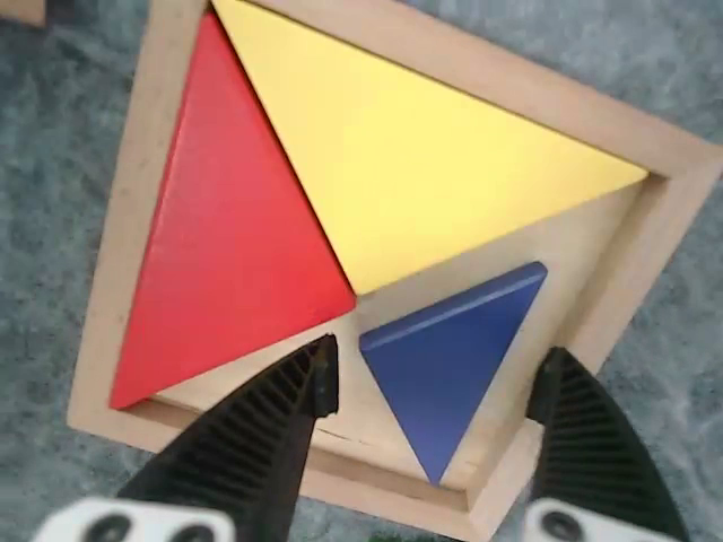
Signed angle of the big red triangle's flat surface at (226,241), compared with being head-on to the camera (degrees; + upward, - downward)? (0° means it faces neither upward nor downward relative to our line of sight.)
-17
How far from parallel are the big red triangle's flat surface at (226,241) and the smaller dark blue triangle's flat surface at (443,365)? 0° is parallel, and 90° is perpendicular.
4°
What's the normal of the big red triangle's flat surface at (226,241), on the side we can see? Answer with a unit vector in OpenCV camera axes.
x=0.01, y=0.33, z=-0.94
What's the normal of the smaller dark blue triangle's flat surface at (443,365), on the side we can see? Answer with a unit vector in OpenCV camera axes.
x=0.03, y=0.40, z=-0.92
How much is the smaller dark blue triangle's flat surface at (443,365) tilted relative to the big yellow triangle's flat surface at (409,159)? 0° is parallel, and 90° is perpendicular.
4°
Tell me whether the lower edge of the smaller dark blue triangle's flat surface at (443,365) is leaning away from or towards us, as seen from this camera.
away from us
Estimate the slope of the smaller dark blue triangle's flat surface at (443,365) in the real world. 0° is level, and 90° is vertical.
4°
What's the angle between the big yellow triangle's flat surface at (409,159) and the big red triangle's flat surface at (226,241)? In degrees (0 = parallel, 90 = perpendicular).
1°
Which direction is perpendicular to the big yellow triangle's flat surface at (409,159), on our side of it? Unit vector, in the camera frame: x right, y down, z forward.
x=0.00, y=0.34, z=-0.94
